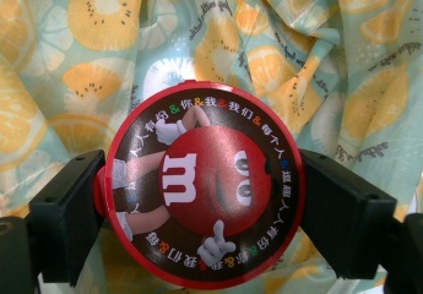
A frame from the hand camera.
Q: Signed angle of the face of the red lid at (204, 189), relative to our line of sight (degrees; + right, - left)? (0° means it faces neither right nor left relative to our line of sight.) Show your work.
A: Normal (right, down, forward): x=0.21, y=-0.04, z=-0.98
Result: 10
